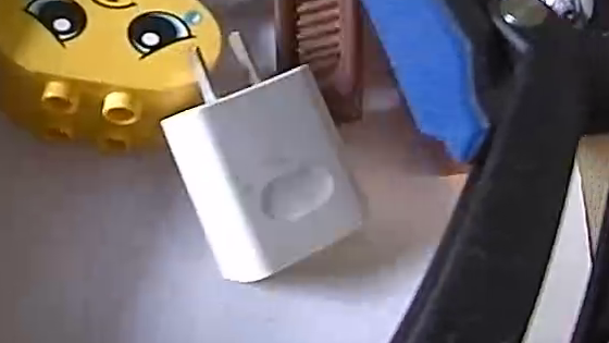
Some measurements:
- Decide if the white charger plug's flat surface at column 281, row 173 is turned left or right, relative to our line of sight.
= right
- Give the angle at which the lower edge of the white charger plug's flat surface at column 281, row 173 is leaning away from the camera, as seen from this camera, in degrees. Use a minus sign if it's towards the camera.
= -4
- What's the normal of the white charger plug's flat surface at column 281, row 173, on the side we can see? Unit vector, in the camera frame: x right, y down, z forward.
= (0.44, -0.08, -0.90)
